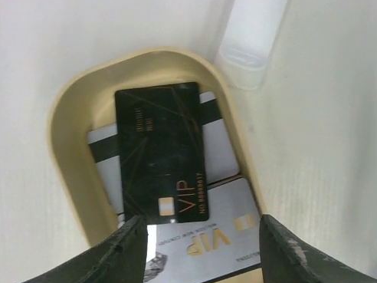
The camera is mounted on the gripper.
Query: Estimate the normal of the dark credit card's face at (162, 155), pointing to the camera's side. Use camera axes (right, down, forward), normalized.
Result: [-0.07, -0.10, -0.99]
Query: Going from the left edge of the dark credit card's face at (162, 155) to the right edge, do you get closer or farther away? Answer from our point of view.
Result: Closer
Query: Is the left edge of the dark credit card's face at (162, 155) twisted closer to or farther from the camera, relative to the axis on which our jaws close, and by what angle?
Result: 1 degree farther
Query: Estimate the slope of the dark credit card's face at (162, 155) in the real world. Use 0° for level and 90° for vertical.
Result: 6 degrees
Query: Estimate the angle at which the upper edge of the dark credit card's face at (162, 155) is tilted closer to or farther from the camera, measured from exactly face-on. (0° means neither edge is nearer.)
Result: 3 degrees farther
